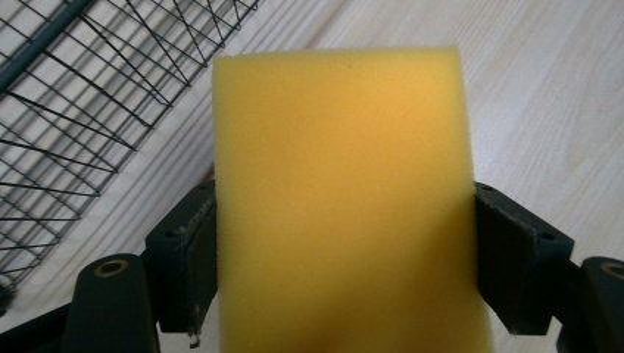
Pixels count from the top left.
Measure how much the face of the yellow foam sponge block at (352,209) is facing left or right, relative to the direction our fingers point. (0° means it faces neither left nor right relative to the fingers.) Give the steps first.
Normal (right, down, forward): [0.03, -0.05, -1.00]
Fingers: [0.00, -0.32, 0.95]
Result: 2 degrees right
